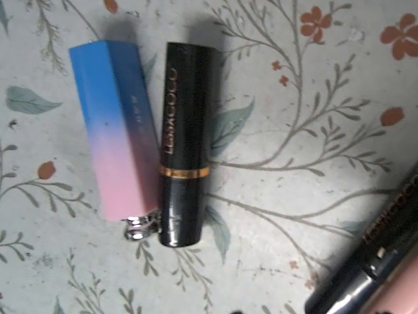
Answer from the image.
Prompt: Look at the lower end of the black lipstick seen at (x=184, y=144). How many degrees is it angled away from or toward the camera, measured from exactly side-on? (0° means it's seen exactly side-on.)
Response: away by 13°

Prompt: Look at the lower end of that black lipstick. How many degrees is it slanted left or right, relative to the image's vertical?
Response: left by 3°

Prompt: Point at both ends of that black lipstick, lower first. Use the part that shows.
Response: (x=179, y=247) and (x=190, y=44)

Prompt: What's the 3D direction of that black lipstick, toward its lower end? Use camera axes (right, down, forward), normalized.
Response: [-0.05, 0.97, 0.23]

